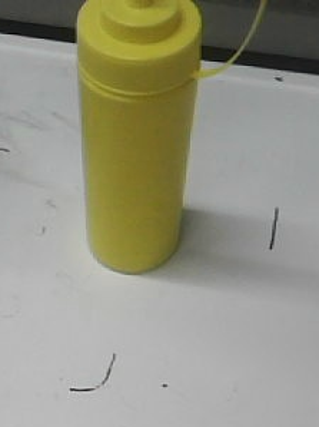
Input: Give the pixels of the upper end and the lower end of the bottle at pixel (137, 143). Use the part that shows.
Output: (142, 0) and (134, 273)
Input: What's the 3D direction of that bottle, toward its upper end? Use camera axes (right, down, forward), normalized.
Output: (0.04, -0.67, -0.74)
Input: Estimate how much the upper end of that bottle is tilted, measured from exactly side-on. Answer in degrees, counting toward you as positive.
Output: 44
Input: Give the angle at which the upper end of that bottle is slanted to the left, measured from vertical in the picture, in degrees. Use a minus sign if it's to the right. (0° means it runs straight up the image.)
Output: -2
